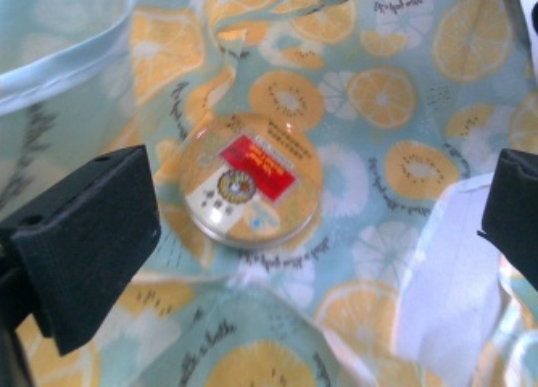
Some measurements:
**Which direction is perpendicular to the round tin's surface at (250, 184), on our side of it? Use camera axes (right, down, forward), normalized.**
(0.13, -0.39, -0.91)

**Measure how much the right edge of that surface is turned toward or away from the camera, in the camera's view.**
5 deg away

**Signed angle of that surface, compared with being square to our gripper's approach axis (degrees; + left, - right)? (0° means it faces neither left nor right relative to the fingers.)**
-15

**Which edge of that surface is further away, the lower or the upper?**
Upper

